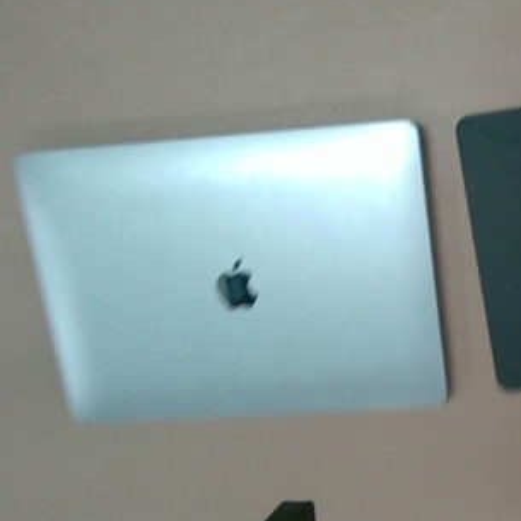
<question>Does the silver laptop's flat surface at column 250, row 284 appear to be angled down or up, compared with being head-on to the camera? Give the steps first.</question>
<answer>Normal (right, down, forward): (-0.45, 0.18, -0.88)
Result: down</answer>
